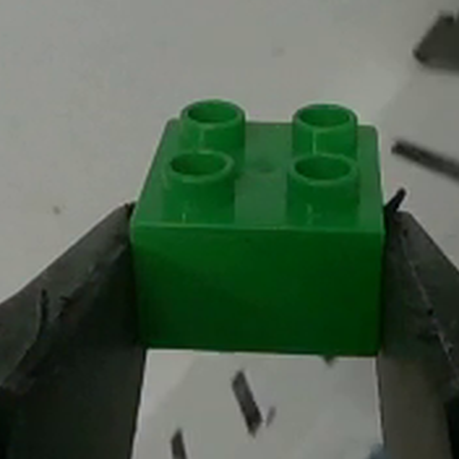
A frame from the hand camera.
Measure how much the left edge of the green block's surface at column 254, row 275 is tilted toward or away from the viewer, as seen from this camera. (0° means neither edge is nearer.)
Away from the viewer by 3 deg.
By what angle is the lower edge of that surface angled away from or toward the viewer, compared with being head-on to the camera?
Away from the viewer by 37 deg.
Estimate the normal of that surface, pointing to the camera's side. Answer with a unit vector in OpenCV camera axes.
x=-0.06, y=0.57, z=-0.82
